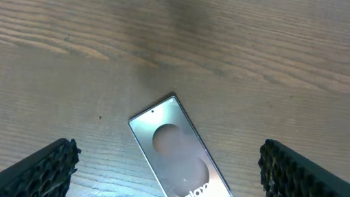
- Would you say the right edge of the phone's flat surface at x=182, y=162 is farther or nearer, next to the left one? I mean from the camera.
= Farther.
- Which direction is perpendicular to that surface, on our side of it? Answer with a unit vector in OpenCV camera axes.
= (0.12, -0.10, -0.99)
